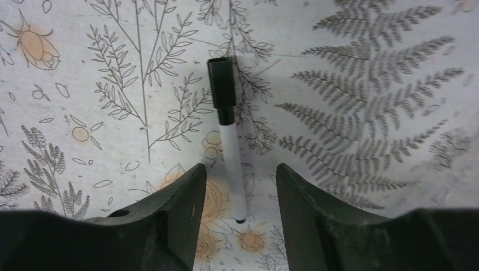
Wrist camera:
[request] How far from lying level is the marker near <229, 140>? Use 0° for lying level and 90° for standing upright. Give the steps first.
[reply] Ends: upper <218, 58>; lower <241, 223>
Axis, lower to upper (right, down, forward): x=-0.10, y=-0.86, z=-0.50
Up: x=0.02, y=0.41, z=-0.91
Result: 6 degrees
